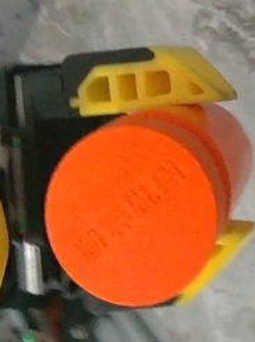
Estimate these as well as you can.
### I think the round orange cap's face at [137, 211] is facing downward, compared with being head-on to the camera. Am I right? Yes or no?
yes

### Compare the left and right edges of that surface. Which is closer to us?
right

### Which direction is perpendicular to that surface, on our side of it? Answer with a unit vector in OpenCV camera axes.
x=-0.26, y=0.16, z=-0.95

